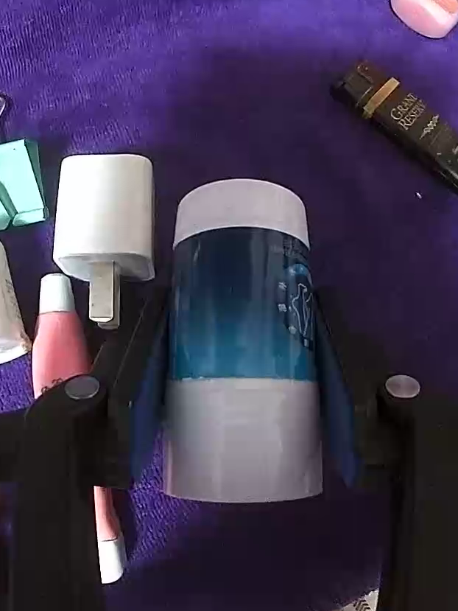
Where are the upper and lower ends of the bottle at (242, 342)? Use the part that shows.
(238, 178) and (246, 503)
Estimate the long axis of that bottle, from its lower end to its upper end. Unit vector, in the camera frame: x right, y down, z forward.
x=-0.01, y=-0.97, z=0.22
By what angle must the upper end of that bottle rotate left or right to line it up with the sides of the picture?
turn it right by 1°
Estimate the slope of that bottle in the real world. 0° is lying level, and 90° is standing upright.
2°
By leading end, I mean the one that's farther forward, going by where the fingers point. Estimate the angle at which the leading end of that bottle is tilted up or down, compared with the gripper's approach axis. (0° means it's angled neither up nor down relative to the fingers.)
up by 47°
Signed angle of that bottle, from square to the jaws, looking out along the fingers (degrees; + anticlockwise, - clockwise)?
2
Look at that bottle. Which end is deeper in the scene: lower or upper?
the upper end
